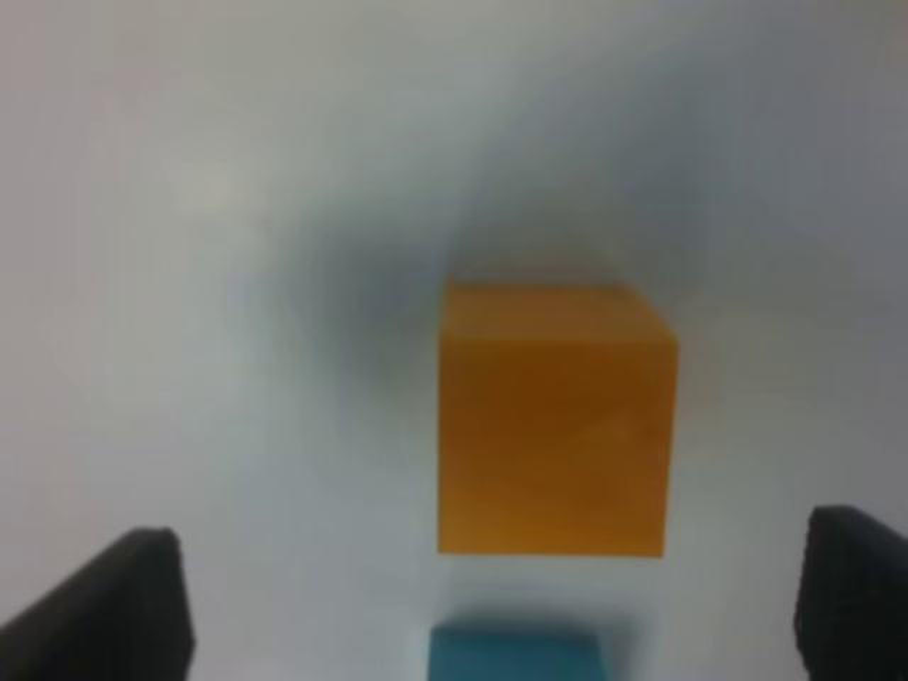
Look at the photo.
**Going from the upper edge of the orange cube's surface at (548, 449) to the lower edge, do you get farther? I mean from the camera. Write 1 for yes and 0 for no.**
1

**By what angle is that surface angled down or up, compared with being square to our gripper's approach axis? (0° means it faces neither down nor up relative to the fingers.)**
7 degrees up

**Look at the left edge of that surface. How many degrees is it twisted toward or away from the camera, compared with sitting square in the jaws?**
0 degrees

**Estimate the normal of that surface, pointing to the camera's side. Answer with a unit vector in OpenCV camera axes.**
x=0.03, y=0.28, z=-0.96

